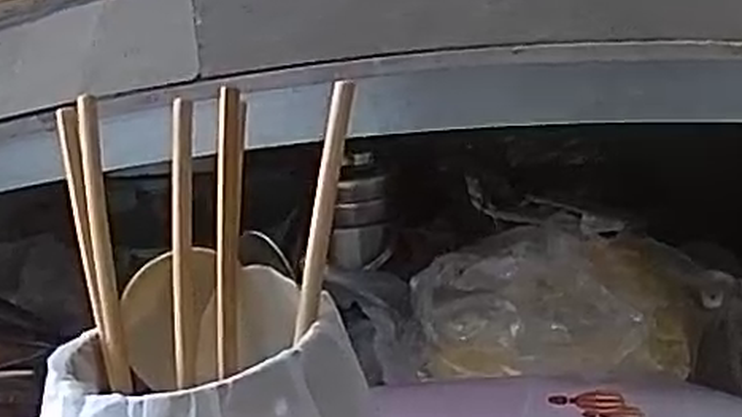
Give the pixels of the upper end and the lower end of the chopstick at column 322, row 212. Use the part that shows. column 345, row 79 and column 303, row 345
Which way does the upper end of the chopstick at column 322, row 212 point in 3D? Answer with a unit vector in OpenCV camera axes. x=0.15, y=-0.99, z=0.02
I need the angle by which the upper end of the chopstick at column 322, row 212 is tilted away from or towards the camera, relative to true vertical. Away by 14°.
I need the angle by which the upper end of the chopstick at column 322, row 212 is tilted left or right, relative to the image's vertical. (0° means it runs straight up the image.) Right by 9°.
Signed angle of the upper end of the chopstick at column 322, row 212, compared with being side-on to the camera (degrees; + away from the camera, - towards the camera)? 0
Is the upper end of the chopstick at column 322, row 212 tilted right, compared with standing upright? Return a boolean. True
